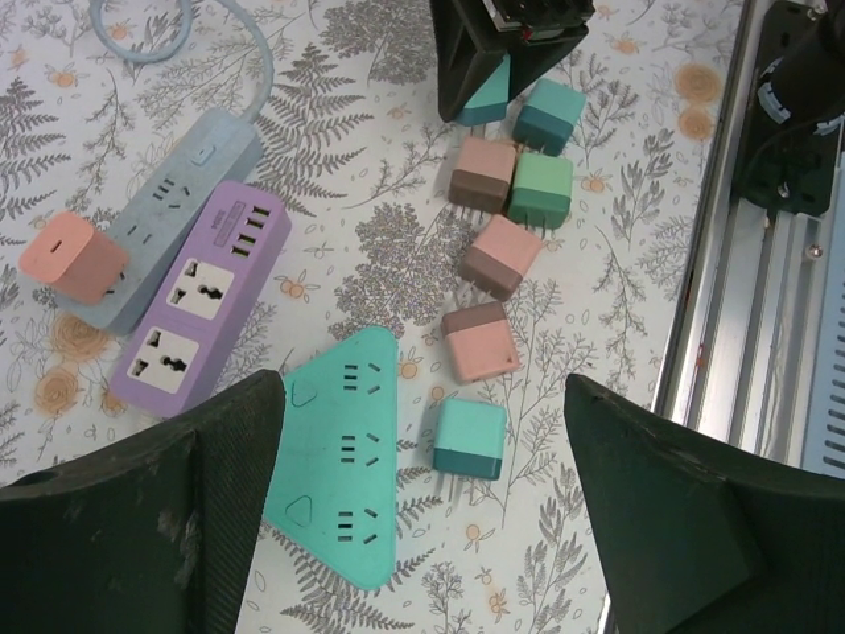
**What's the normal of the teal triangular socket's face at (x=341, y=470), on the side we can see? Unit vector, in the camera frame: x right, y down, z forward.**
x=0.24, y=-0.28, z=-0.93

